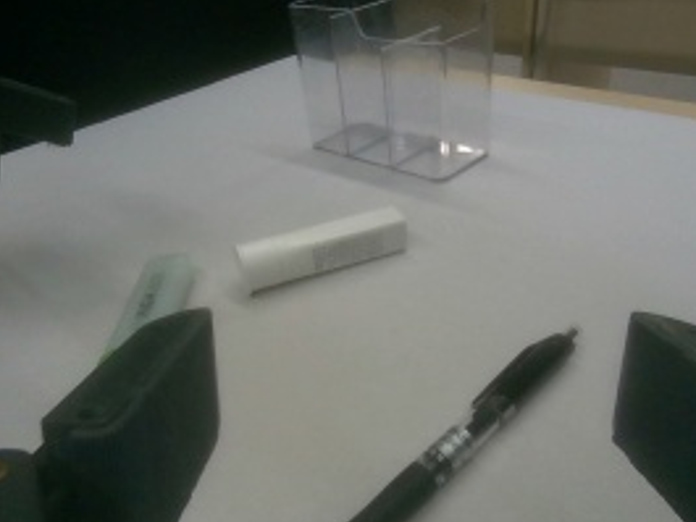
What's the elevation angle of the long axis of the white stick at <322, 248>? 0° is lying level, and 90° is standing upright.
2°

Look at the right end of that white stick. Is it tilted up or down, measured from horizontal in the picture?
up

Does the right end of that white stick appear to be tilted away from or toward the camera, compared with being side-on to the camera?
away

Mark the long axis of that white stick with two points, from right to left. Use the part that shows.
<406, 225> and <237, 273>

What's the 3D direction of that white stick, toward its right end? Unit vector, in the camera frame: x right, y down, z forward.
x=0.92, y=-0.27, z=0.29

